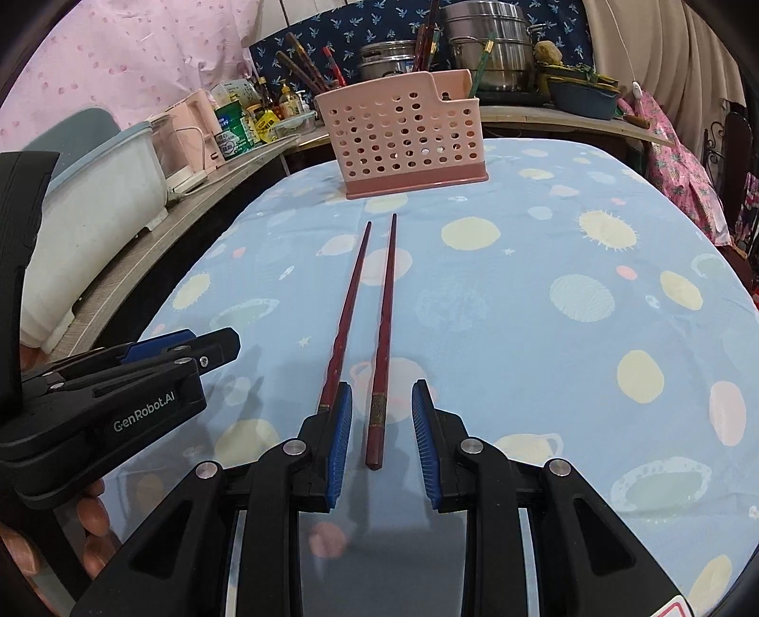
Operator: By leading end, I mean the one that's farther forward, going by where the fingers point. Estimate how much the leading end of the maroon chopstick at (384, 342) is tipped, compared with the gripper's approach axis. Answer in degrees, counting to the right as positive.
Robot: 5
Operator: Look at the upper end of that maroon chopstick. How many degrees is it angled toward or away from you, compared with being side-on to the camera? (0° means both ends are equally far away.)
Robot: Away by 48°
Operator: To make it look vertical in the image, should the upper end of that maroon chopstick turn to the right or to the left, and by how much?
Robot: Turn it left by 5°
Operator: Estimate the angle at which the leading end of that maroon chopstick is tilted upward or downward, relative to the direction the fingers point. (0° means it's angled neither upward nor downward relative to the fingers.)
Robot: Up by 32°
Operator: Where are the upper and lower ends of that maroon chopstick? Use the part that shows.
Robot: (394, 214) and (373, 470)
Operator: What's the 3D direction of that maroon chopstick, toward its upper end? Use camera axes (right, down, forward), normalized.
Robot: (0.08, -0.70, 0.71)
